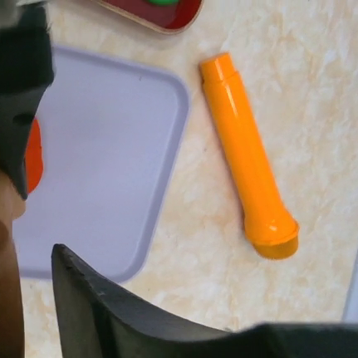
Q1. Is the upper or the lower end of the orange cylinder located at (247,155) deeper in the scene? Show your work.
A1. Ends: upper (215,56); lower (280,258)
Axis, lower to upper (right, down, forward): (-0.31, -0.86, -0.41)
Result: lower

